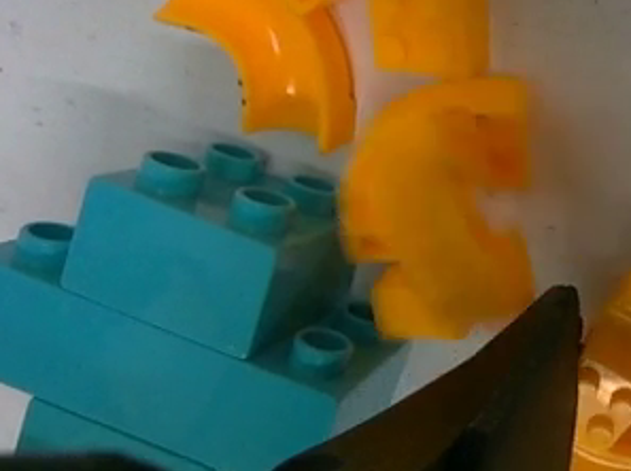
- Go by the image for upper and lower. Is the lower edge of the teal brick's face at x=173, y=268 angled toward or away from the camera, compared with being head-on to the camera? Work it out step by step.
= Normal (right, down, forward): (-0.43, 0.15, -0.89)
Result: away
